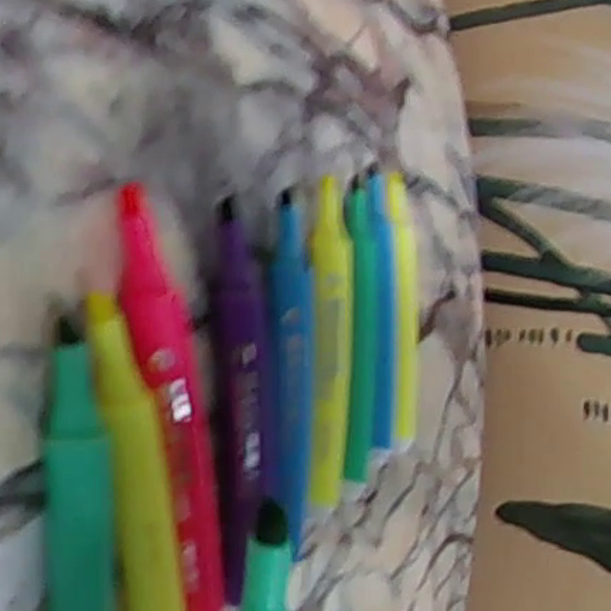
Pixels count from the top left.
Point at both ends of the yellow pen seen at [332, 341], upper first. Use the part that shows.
[327, 176] and [323, 507]
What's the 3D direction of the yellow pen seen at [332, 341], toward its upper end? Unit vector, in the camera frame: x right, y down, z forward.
x=0.06, y=-0.97, z=0.22
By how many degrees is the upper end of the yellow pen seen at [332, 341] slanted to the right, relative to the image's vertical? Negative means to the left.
1
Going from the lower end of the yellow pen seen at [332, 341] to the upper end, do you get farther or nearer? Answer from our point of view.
farther
